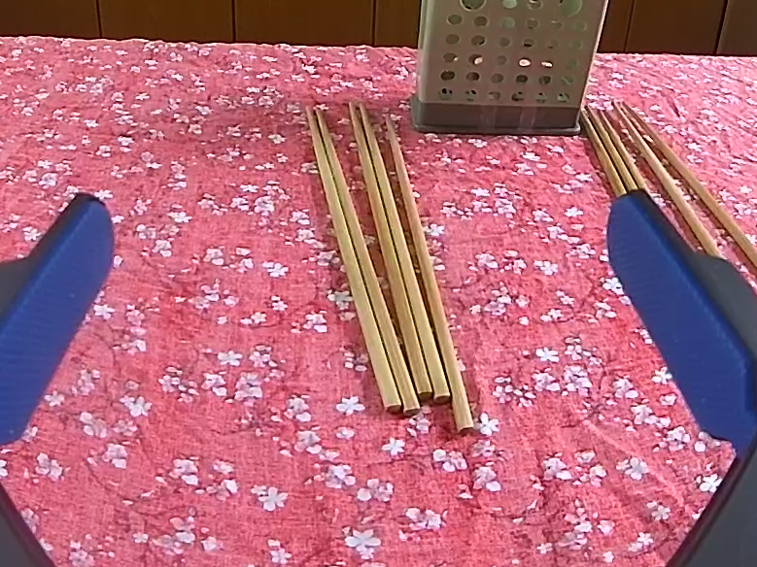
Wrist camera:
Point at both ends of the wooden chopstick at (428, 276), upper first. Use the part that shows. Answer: (387, 120) and (468, 431)
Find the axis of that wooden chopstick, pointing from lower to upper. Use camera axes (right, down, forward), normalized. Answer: [-0.11, -0.71, 0.70]
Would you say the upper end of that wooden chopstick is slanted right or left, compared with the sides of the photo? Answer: left
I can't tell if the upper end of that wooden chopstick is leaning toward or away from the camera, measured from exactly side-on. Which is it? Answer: away
